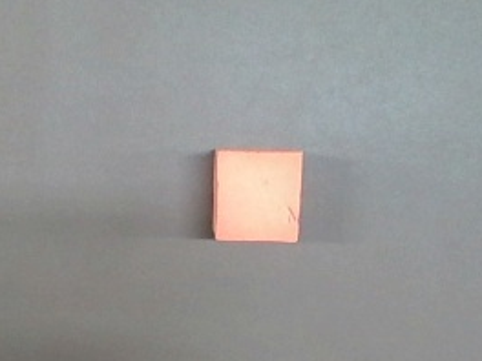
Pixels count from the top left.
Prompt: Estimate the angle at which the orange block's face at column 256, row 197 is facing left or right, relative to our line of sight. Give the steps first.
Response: Normal (right, down, forward): x=0.05, y=0.01, z=-1.00
Result: 4 degrees right

